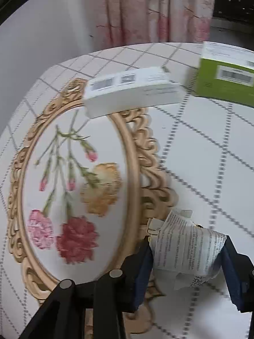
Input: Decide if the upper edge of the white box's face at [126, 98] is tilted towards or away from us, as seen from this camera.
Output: towards us
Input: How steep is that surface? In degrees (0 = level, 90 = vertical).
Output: 89°
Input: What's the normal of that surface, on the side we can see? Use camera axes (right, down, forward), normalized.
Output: [0.03, 0.86, -0.50]
